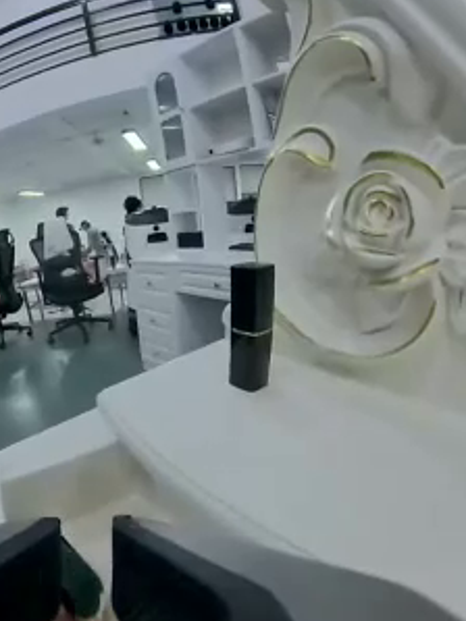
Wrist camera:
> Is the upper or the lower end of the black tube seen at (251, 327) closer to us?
Upper
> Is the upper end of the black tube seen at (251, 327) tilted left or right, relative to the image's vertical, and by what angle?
Right by 4 deg
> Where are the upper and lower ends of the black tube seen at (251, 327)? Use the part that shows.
(254, 262) and (246, 391)
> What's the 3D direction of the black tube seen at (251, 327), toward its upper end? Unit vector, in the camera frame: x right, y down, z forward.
(0.02, -0.96, -0.26)
